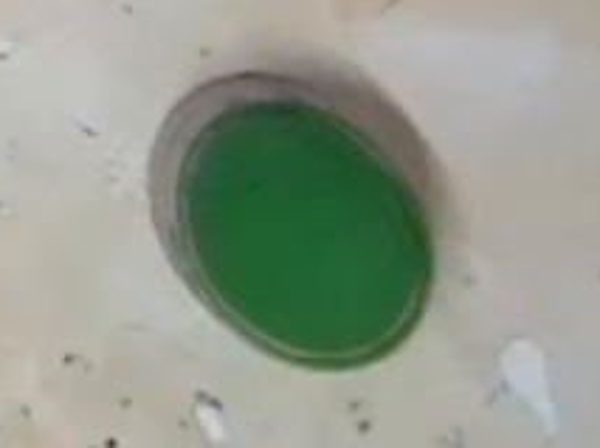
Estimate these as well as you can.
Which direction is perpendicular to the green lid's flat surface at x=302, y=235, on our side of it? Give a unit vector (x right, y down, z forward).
[0.18, 0.07, -0.98]

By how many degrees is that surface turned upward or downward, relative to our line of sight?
4 degrees downward.

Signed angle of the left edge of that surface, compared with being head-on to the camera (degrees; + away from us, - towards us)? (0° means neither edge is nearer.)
-11

